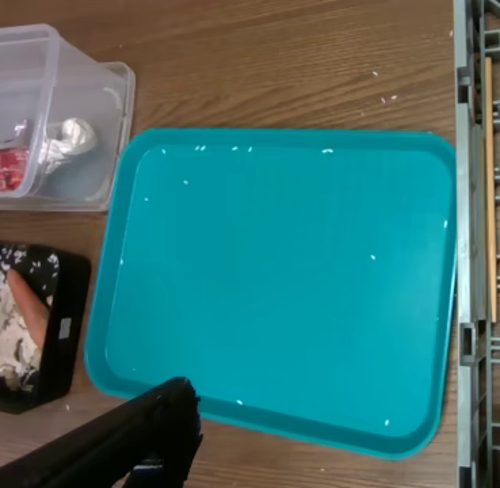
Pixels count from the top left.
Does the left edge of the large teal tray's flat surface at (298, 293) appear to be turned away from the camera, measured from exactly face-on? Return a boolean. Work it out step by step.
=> Normal (right, down, forward): x=-0.56, y=-0.14, z=-0.82
Result: True
